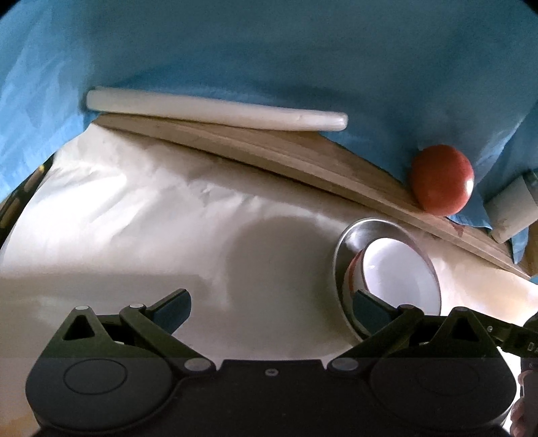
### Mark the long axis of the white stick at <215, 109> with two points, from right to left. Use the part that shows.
<344, 134> and <85, 106>

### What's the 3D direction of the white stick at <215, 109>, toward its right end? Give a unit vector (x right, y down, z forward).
x=0.96, y=0.09, z=0.25

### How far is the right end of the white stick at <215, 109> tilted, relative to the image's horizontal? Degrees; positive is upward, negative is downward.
-6

